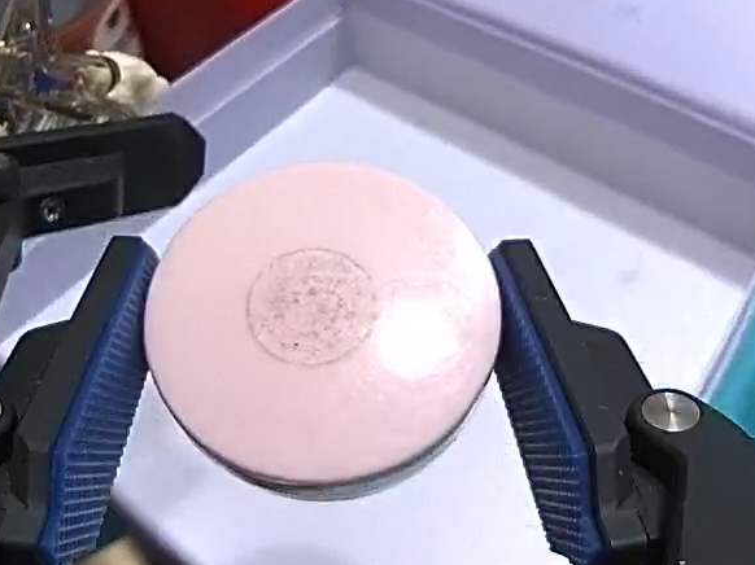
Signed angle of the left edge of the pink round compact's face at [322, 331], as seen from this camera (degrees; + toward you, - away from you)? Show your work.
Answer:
Normal (right, down, forward): x=-0.02, y=-0.38, z=-0.93
Result: -5
